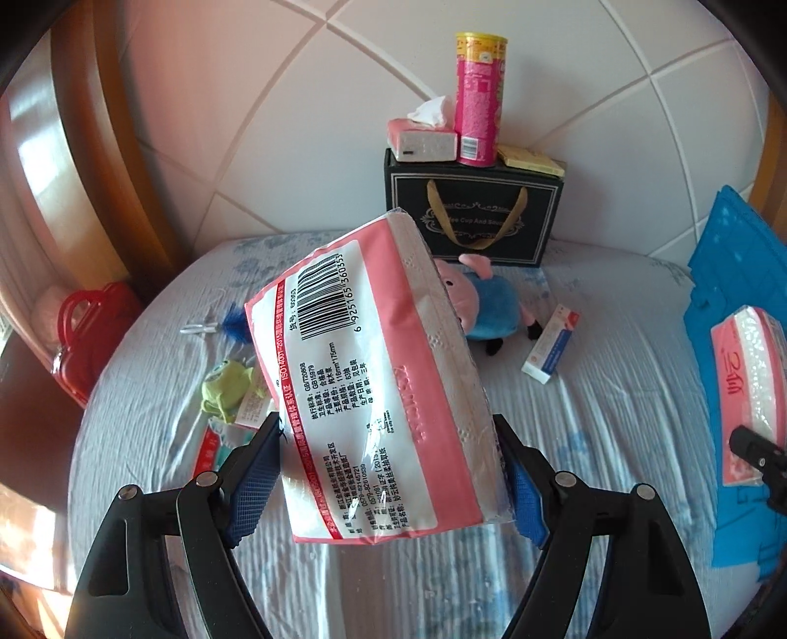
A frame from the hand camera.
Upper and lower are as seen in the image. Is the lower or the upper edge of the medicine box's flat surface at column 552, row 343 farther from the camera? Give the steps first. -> Normal (right, down, forward): (-0.05, -0.64, -0.77)
Result: Upper.
